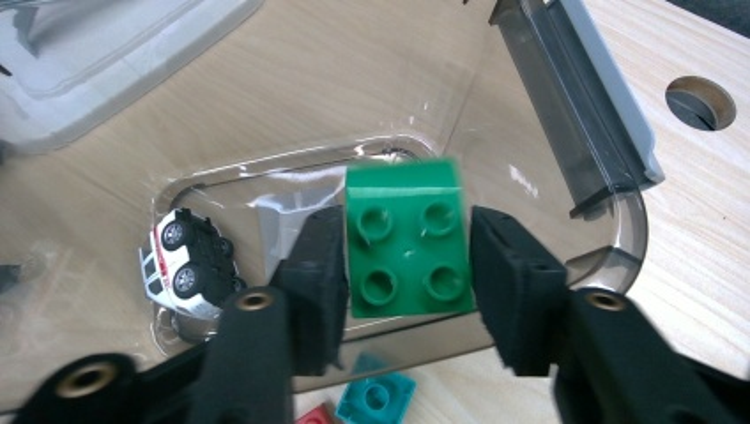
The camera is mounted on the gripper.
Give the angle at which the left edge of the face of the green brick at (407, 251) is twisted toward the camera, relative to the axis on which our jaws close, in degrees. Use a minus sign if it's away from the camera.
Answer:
-3
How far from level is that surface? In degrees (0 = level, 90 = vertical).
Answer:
17°
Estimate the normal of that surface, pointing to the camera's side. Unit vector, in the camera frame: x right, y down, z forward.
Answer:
[-0.04, -0.07, -1.00]
